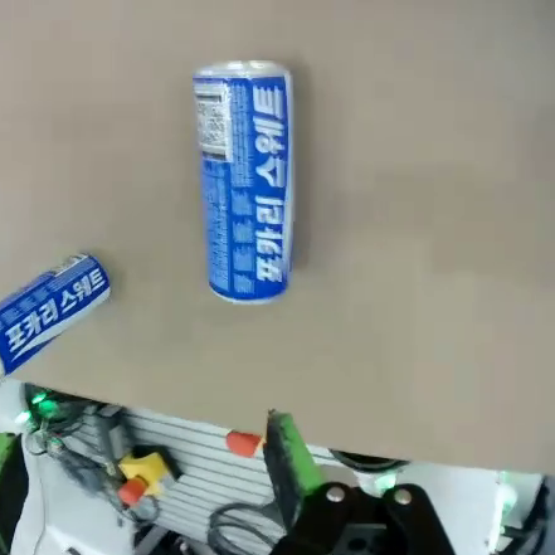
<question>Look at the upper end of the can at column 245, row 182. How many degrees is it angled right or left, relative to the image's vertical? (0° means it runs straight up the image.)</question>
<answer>1° left</answer>
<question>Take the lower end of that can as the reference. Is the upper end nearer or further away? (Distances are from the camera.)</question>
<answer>Nearer</answer>
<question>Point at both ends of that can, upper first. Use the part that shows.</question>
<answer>column 240, row 61 and column 246, row 303</answer>
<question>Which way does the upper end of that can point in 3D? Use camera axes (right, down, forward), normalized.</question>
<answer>x=0.04, y=-0.87, z=-0.49</answer>
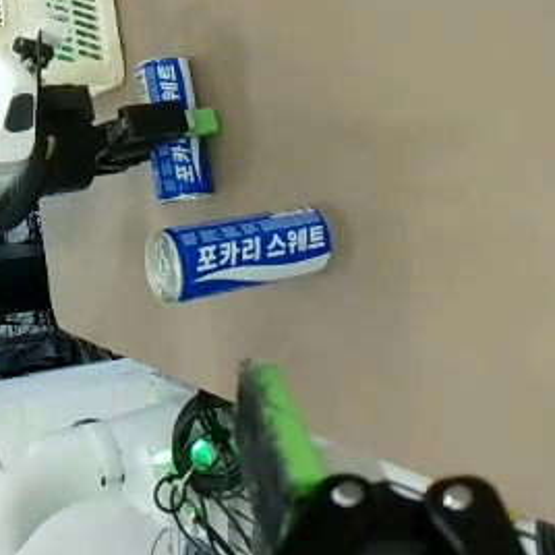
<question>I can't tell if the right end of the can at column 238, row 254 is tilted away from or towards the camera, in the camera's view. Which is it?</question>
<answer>Away</answer>
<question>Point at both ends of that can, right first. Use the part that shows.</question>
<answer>column 330, row 240 and column 146, row 268</answer>
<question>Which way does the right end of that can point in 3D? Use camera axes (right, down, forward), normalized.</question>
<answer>x=0.87, y=-0.15, z=0.47</answer>
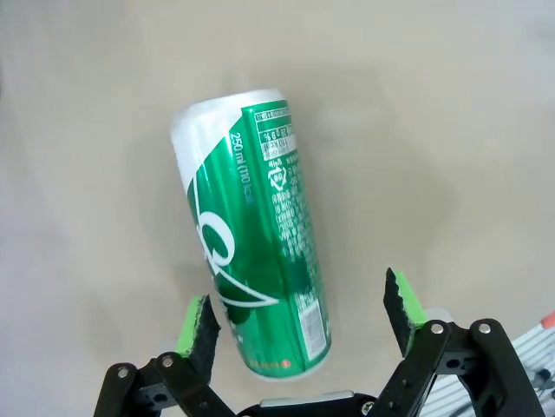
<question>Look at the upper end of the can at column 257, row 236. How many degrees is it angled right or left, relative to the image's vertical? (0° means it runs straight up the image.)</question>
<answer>14° left</answer>
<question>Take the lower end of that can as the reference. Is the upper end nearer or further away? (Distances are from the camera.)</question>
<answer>Nearer</answer>
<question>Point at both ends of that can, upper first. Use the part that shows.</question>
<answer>column 224, row 96 and column 294, row 376</answer>
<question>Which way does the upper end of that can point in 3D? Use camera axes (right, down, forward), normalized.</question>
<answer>x=-0.21, y=-0.95, z=-0.25</answer>
